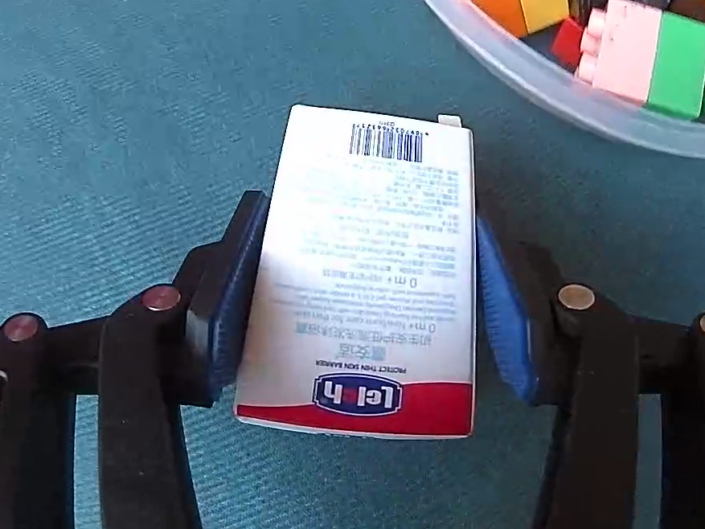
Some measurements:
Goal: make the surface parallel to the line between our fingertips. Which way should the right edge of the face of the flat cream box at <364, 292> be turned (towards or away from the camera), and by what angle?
Turn it 4° towards the camera.
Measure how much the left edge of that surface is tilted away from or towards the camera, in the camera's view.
5° towards the camera.
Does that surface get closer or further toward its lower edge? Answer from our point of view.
Closer.
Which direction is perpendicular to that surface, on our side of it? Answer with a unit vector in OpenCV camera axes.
[0.06, -0.22, -0.97]
